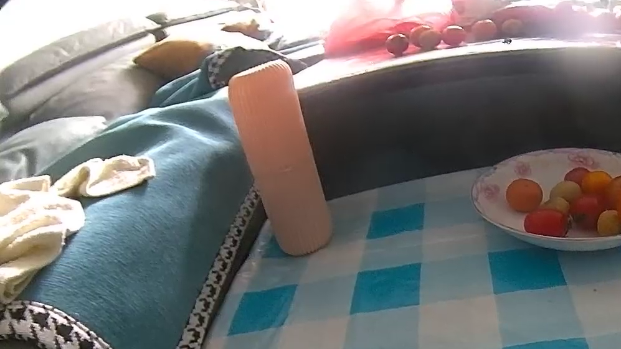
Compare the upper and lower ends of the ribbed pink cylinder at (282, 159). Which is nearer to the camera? Upper
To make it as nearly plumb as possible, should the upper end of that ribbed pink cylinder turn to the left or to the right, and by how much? Turn it left by 3°
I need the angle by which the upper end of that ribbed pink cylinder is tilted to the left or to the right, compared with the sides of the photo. Left by 17°
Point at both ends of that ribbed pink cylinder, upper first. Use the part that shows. (255, 66) and (313, 252)
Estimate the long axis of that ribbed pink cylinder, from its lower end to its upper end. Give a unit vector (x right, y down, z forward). (-0.29, -0.90, -0.31)
